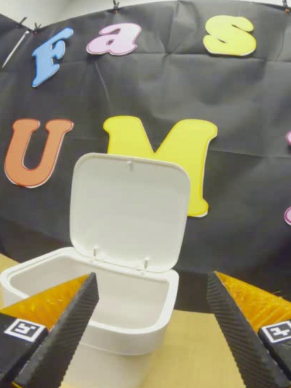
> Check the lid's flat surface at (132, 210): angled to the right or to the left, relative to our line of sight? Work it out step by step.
Normal (right, down, forward): x=-0.25, y=0.20, z=-0.95
Result: To the left
